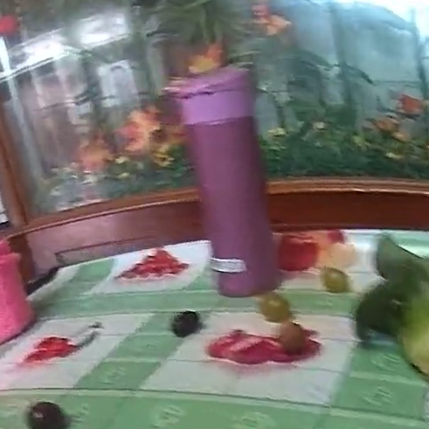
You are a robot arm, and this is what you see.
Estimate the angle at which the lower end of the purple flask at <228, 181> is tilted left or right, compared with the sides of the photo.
14 degrees right
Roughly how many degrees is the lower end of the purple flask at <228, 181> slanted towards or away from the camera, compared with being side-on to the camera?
7 degrees away
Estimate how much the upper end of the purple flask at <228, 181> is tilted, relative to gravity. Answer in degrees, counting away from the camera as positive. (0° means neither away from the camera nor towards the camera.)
1
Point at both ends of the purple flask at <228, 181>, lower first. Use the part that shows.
<255, 296> and <199, 70>
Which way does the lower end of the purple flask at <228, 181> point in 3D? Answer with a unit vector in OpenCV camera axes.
(0.22, 0.96, 0.18)
